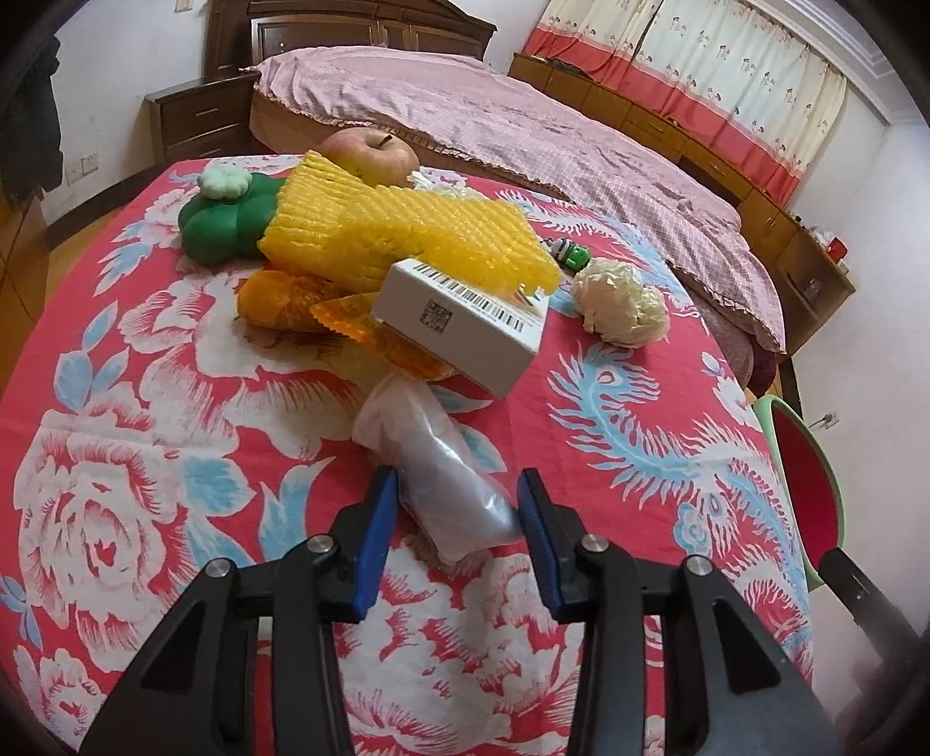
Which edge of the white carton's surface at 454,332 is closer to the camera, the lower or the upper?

Upper

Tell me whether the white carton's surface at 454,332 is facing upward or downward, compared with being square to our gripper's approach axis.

Down

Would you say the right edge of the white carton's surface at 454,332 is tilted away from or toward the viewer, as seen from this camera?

Toward

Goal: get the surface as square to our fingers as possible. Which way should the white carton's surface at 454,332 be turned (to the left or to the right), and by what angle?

Turn it 14 deg right

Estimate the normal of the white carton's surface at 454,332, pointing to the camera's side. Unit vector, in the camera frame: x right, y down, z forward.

[-0.21, 0.40, -0.89]

